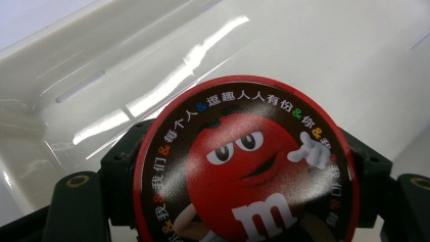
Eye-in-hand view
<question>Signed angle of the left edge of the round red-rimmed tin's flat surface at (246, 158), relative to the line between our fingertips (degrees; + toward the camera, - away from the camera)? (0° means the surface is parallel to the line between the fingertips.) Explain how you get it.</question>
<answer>Normal (right, down, forward): (0.04, -0.16, -0.99)
Line between the fingertips: (1.00, 0.00, 0.01)
Result: 2</answer>
